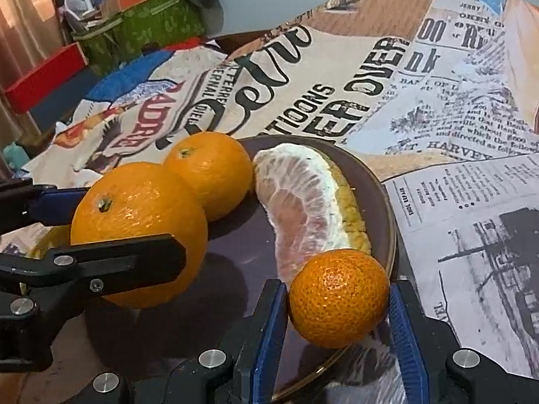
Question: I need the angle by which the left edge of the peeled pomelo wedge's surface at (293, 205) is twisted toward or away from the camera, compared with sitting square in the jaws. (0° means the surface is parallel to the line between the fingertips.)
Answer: away from the camera by 37°

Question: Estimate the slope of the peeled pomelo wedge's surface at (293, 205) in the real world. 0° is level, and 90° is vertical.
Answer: 34°

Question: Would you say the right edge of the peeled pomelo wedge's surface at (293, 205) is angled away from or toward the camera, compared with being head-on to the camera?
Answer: toward the camera

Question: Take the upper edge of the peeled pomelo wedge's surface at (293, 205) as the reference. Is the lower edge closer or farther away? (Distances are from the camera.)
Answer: closer

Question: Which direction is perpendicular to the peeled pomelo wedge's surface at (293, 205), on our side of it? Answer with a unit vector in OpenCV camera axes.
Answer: (-0.71, -0.39, -0.59)

